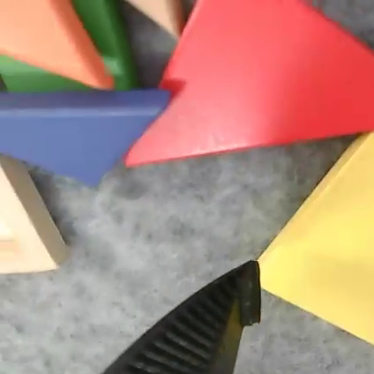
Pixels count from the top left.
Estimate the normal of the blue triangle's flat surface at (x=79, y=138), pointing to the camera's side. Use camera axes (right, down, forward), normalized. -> x=-0.09, y=0.79, z=-0.61
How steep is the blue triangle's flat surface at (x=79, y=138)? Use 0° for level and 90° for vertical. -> 25°
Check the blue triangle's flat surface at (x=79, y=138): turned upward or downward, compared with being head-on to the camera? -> Down
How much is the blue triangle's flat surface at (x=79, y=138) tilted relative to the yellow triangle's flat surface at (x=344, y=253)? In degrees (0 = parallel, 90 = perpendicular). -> 24°
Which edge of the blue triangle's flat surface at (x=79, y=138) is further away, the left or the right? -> Left
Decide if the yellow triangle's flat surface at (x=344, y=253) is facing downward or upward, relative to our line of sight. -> Down
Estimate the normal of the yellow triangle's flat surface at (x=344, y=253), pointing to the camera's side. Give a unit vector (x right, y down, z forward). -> x=-0.21, y=0.48, z=-0.85
